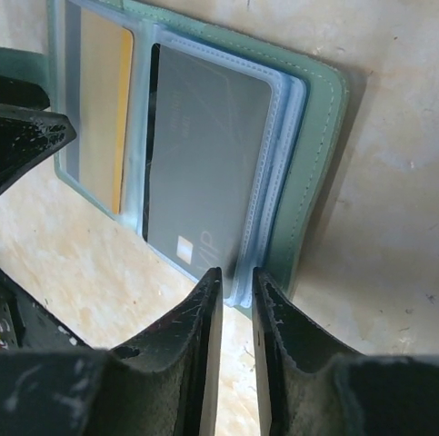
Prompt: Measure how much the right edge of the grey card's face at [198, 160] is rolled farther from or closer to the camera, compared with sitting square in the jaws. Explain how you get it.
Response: Normal (right, down, forward): (-0.66, 0.28, -0.70)
Line between the fingertips: (1.00, 0.01, -0.06)
Result: 38° closer.

